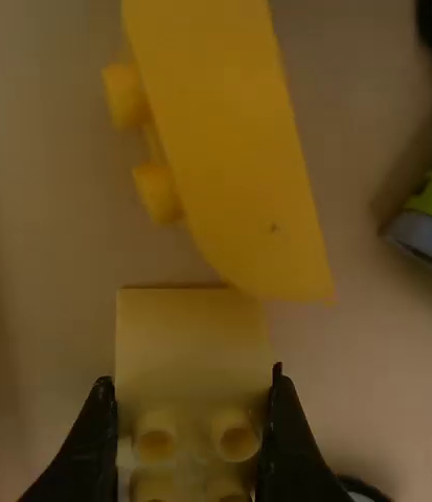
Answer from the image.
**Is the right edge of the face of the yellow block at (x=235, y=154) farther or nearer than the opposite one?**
farther

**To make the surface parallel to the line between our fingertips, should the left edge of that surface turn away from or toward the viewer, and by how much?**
turn it 6° away from the viewer

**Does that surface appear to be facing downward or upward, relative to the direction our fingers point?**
up

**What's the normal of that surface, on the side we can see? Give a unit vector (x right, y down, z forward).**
x=0.22, y=0.26, z=-0.94

